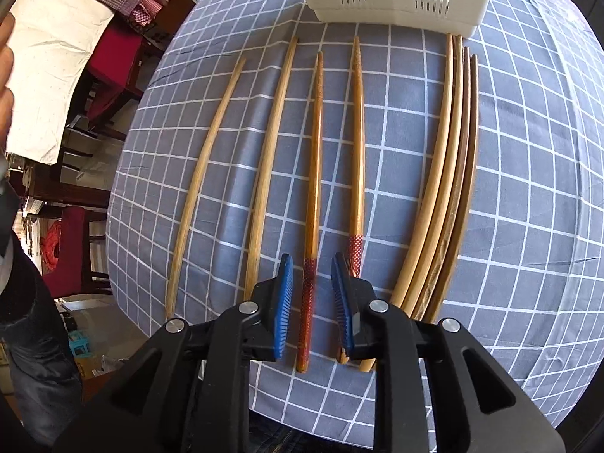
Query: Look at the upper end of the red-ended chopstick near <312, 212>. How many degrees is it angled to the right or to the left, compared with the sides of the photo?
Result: 3° to the right
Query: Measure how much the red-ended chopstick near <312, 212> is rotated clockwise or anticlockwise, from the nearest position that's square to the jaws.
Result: 3° clockwise
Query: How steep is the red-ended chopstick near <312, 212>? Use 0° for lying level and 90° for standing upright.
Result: 0°
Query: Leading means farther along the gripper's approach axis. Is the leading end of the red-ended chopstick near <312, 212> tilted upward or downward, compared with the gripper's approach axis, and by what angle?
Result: 70° upward
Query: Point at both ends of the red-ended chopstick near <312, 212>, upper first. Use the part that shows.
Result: <320, 51> and <303, 373>
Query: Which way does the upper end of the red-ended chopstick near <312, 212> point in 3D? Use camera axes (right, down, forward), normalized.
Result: (0.06, -1.00, -0.01)
